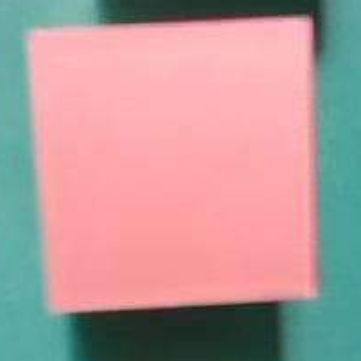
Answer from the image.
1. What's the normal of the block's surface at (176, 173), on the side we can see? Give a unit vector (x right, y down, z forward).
(0.07, 0.07, -1.00)
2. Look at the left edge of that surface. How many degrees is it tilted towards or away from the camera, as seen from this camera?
4° towards
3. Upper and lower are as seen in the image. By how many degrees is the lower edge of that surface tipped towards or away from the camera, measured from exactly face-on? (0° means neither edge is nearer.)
3° away
